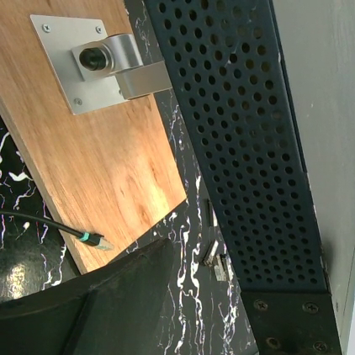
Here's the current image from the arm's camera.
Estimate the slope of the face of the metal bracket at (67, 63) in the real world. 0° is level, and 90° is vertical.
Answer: 2 deg
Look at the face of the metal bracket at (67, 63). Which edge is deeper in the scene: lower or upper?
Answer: the upper edge
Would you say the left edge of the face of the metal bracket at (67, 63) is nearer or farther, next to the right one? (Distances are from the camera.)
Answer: nearer
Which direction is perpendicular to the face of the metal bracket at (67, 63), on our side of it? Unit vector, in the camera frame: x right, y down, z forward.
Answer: (0.81, -0.11, -0.58)
